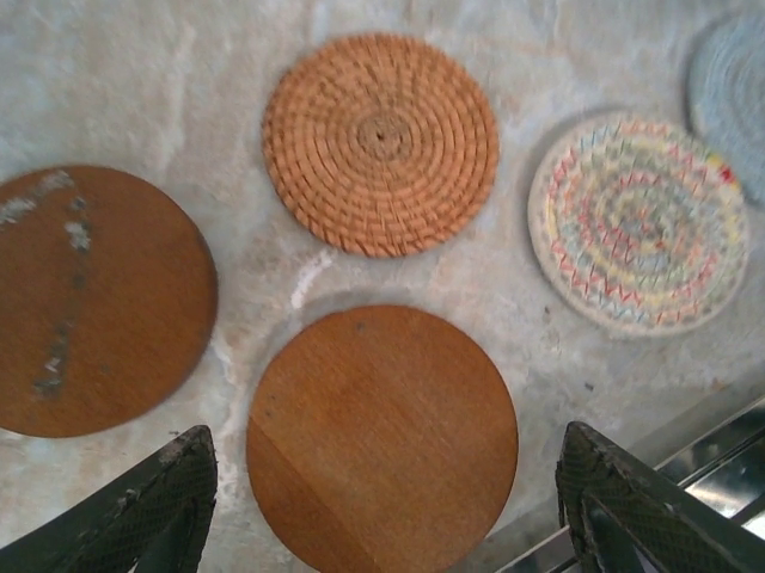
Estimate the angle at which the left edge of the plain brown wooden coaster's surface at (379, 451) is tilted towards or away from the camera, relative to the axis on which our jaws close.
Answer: towards by 6°
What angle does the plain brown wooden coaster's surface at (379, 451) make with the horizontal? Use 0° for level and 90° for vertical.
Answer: 2°
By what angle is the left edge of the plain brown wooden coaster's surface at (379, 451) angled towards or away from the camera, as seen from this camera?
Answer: towards by 5°
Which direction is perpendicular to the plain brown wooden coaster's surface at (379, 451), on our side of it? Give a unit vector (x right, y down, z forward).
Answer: (0.09, -0.16, -0.98)
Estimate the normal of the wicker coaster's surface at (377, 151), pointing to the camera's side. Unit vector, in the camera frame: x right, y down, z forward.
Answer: (0.10, -0.16, -0.98)
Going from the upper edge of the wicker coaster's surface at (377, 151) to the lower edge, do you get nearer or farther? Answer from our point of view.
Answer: nearer
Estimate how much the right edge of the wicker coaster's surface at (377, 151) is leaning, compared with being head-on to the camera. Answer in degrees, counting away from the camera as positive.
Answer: 6
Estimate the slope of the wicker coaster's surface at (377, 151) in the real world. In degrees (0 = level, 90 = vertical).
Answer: 2°
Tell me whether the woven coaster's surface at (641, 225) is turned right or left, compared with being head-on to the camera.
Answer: right
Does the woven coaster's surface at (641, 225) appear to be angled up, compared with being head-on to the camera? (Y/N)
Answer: Y
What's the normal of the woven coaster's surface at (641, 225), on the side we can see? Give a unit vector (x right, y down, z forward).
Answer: (0.08, -0.16, -0.98)
